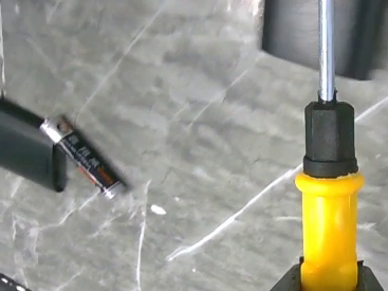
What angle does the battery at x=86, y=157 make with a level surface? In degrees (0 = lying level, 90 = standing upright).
1°
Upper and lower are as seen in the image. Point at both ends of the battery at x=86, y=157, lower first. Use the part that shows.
x=120, y=193 and x=48, y=118
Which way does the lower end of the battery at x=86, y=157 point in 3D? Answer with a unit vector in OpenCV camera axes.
(0.62, 0.78, 0.00)
